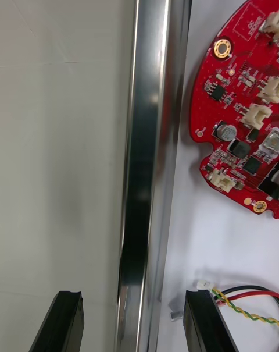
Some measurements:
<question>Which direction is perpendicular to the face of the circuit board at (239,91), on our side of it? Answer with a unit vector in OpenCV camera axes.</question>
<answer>x=0.02, y=0.31, z=-0.95</answer>
